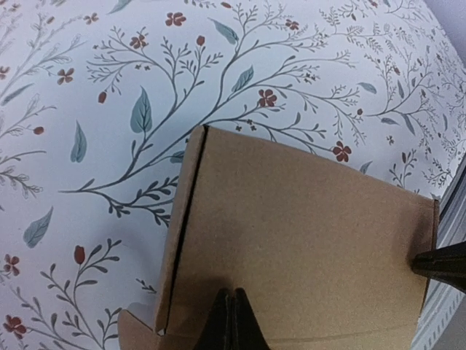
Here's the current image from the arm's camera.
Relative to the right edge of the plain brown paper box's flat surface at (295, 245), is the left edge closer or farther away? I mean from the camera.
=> Closer.
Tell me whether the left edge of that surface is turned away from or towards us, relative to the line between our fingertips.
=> Towards us.
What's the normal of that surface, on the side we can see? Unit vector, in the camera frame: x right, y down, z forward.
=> [0.26, -0.13, -0.96]
